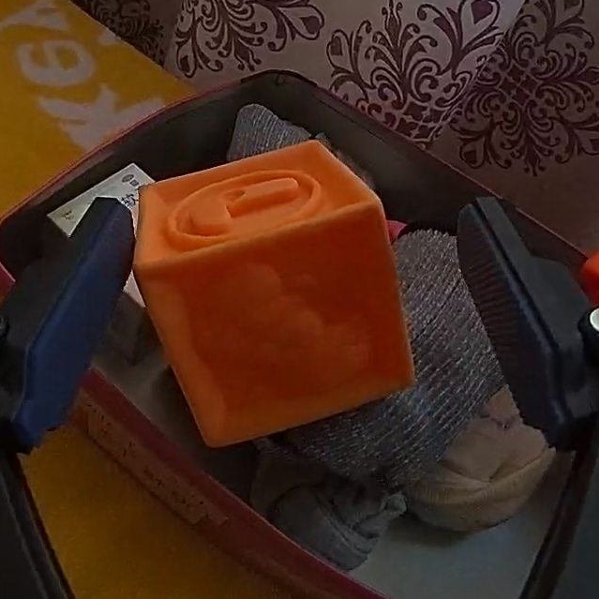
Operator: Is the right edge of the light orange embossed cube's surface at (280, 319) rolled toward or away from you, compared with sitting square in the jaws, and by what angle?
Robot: 9 degrees away
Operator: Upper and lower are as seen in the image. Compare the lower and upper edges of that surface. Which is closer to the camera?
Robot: upper
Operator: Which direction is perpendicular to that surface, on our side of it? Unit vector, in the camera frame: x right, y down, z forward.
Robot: x=0.17, y=0.46, z=-0.87
